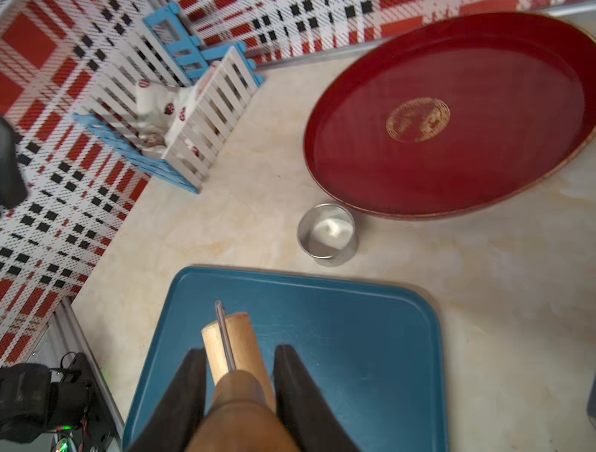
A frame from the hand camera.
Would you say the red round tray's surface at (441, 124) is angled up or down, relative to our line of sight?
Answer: up
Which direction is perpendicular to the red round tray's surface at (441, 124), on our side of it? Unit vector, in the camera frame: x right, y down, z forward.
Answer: (-0.35, -0.44, -0.83)
